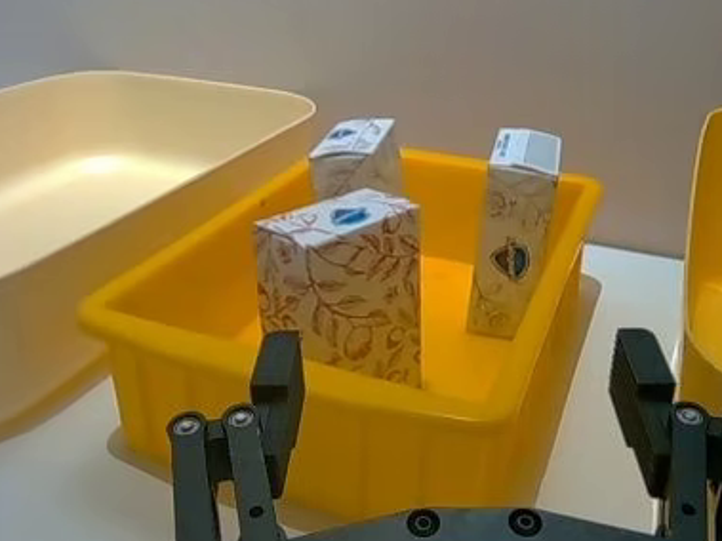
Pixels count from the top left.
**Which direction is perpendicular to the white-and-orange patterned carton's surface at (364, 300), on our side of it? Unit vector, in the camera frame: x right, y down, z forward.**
x=0.62, y=0.34, z=-0.70

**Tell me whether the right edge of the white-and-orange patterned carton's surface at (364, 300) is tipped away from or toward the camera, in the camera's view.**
Away.

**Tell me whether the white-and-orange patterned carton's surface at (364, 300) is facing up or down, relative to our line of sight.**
Down.

